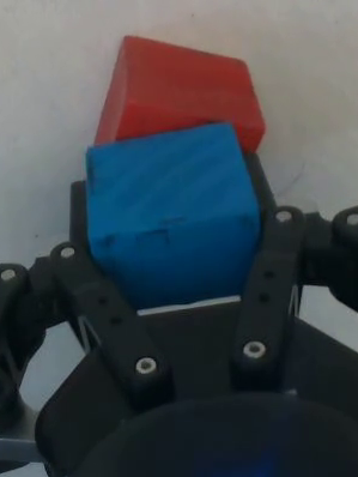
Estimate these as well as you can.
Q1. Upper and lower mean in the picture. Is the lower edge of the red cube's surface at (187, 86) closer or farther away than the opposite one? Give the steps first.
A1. Normal (right, down, forward): (0.29, -0.75, -0.59)
Result: Closer

